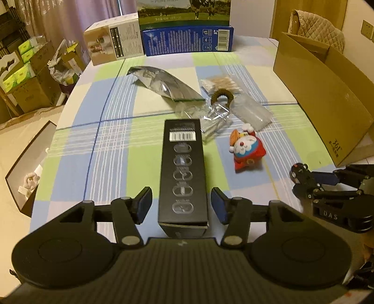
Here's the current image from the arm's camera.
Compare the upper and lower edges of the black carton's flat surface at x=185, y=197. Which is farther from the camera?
upper
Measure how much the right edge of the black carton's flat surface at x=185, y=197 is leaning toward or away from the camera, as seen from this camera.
4 degrees toward
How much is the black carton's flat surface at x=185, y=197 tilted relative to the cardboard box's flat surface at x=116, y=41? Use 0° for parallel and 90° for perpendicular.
84 degrees
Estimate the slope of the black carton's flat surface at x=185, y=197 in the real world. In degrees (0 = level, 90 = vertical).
8 degrees
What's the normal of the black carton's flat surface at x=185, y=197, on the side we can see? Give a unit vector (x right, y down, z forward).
(-0.06, -0.65, -0.76)
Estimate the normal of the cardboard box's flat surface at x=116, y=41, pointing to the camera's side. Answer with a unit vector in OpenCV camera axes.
(0.17, 0.81, -0.56)
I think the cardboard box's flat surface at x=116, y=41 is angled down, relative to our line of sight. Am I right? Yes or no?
yes
